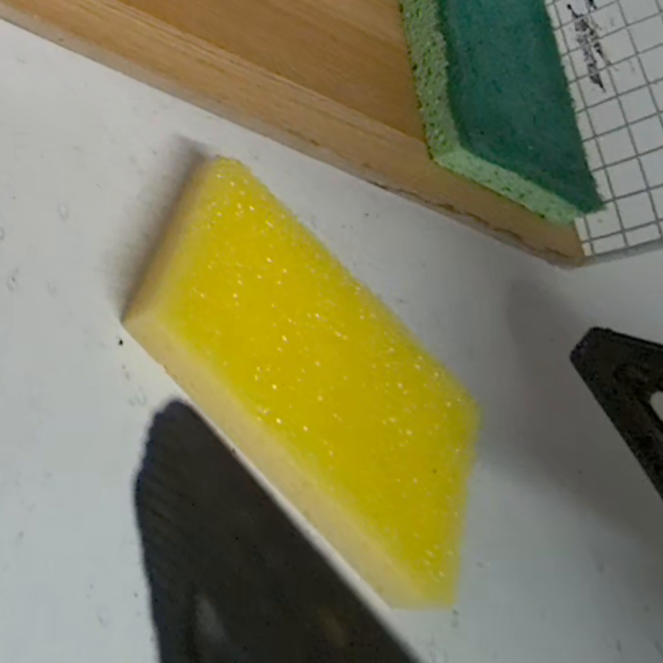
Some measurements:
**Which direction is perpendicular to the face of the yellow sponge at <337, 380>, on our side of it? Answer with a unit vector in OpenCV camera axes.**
(0.73, -0.22, -0.65)

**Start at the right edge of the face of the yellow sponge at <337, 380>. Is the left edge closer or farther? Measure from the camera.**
closer

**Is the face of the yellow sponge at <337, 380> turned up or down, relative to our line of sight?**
up

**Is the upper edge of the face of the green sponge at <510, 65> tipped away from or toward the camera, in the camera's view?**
away

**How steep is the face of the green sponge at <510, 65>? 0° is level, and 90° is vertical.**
1°

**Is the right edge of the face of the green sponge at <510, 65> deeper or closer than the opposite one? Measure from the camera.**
deeper

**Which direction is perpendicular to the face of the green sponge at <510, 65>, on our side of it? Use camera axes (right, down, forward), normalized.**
(0.73, -0.24, -0.64)

